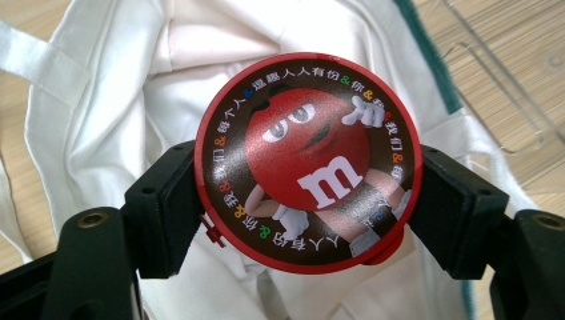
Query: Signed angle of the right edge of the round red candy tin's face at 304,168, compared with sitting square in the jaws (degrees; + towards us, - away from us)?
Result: -1
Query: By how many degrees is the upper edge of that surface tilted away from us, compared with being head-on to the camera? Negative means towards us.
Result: 7
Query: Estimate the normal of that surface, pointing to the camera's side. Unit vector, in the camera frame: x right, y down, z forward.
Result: x=0.01, y=-0.15, z=-0.99
